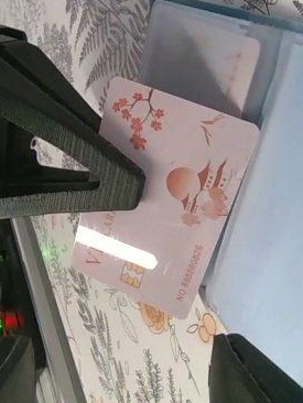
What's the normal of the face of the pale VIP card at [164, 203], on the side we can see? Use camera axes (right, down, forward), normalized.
x=-0.37, y=0.34, z=-0.86

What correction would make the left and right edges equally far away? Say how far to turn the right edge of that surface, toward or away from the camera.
turn it away from the camera by 22°

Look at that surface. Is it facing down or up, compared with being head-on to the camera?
down

